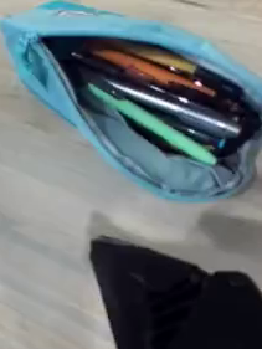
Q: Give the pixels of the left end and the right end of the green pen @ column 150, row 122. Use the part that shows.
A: column 87, row 84 and column 216, row 162
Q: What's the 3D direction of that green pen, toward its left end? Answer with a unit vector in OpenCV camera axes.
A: (-0.82, -0.57, 0.12)
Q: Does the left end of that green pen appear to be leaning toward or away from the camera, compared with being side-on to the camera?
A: away
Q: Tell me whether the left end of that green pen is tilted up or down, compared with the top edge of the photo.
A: up
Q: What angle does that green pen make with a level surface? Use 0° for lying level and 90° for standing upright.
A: 2 degrees
